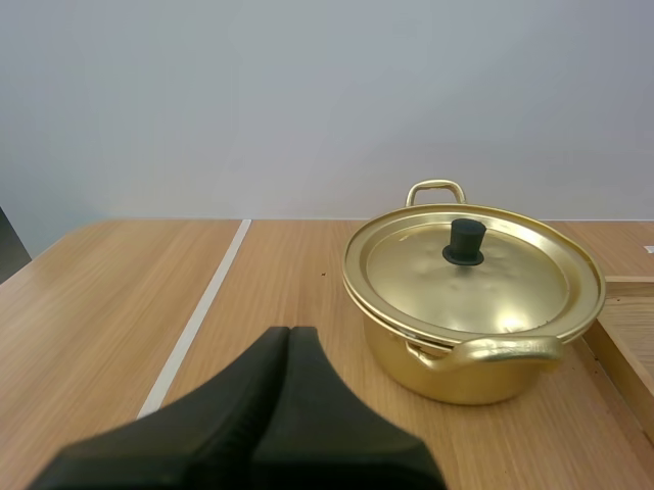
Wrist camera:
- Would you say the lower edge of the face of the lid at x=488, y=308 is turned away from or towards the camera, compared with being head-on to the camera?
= Towards.
